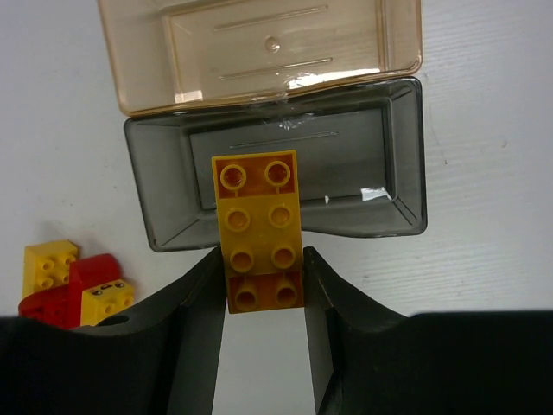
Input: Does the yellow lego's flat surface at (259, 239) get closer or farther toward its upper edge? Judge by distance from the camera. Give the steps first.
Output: Normal (right, down, forward): (0.03, 0.14, -0.99)
Result: Closer
